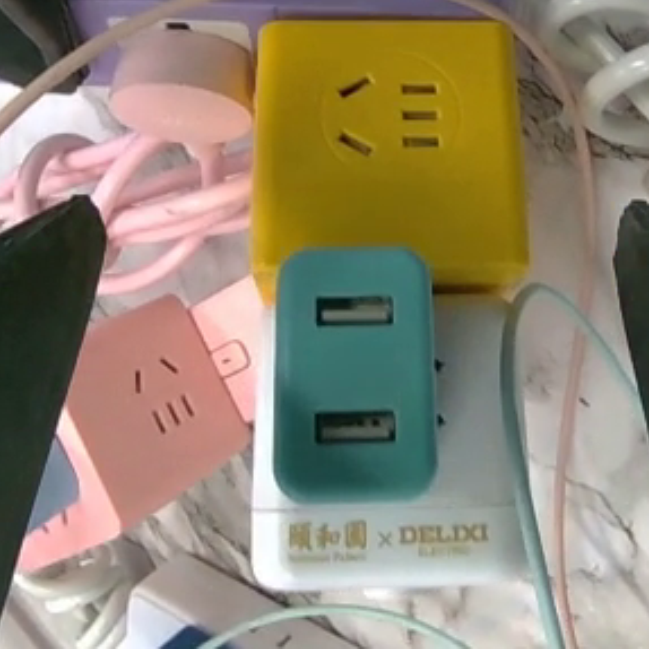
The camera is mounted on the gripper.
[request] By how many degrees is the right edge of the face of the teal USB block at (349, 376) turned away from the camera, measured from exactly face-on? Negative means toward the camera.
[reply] -2
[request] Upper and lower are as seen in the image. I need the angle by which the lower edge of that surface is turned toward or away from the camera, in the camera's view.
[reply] 2 degrees toward the camera.
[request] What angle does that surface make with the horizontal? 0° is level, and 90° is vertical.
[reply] 40 degrees.
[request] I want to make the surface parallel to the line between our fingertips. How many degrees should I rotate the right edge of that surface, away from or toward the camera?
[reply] Turn it 2 degrees toward the camera.
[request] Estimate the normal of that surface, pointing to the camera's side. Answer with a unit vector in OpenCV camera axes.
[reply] x=-0.06, y=-0.10, z=-0.99
